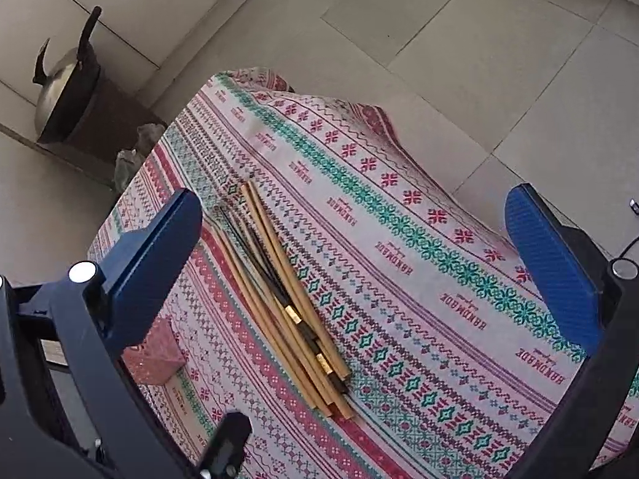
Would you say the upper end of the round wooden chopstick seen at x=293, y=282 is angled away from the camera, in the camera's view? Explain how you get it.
Ends: upper x=245, y=182; lower x=347, y=378
Axis, lower to upper (right, down, forward): x=-0.43, y=-0.74, z=0.52
Result: yep
